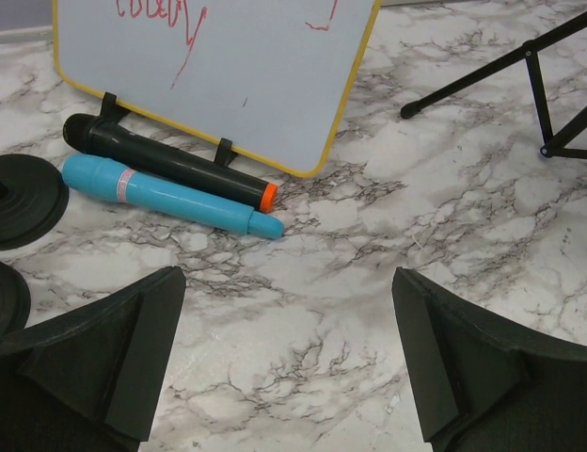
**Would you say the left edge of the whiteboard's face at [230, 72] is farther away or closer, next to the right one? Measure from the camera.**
farther away

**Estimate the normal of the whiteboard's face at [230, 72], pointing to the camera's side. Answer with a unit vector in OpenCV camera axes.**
x=-0.29, y=0.39, z=-0.87

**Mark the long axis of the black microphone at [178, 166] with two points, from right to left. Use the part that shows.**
[273, 200] and [64, 124]

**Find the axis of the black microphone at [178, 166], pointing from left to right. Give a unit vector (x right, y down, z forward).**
x=0.94, y=0.34, z=-0.02

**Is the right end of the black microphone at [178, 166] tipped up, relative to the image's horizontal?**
no

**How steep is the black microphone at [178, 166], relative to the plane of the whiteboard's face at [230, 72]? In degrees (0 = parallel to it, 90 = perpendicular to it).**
7°

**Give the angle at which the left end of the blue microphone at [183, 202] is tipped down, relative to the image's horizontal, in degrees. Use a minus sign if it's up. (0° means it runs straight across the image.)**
-17

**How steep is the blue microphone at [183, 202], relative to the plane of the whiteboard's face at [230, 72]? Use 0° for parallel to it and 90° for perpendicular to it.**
10°

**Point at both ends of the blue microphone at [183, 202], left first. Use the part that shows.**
[63, 167] and [283, 232]

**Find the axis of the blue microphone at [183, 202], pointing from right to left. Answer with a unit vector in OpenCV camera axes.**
x=-0.96, y=-0.29, z=-0.02

